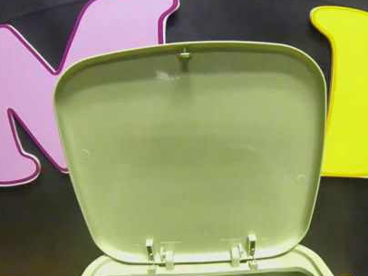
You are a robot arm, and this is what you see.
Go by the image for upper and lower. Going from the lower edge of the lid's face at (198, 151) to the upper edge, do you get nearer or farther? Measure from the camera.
nearer
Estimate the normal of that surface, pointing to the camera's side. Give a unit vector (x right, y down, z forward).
[-0.02, 0.28, -0.96]
